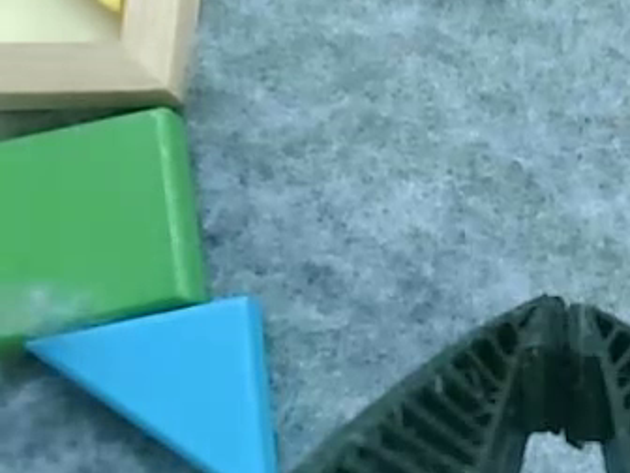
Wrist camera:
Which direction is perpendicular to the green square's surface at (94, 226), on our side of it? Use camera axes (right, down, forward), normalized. [-0.28, -0.21, -0.94]
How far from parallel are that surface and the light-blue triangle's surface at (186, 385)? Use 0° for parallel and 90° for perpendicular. 2 degrees.
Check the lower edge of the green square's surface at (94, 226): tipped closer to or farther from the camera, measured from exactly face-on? Closer.
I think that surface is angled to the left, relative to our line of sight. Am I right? Yep.
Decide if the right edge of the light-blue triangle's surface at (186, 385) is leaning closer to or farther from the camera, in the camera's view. Closer.
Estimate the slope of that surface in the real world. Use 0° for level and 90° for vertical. 2 degrees.
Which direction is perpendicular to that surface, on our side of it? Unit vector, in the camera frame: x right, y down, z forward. [-0.25, -0.19, -0.95]
